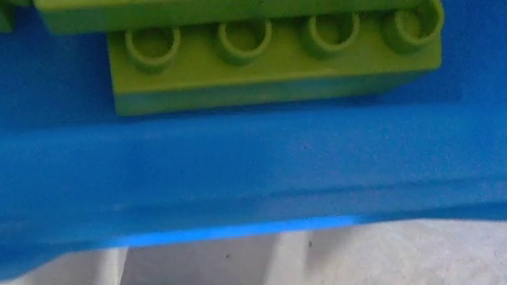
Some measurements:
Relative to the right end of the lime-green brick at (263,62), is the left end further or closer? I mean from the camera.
closer

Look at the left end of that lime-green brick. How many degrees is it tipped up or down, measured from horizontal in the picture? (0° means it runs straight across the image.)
down by 5 deg

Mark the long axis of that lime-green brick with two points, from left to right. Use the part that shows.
(111,76) and (443,47)

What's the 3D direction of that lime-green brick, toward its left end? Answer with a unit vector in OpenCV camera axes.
[-0.95, 0.08, -0.30]

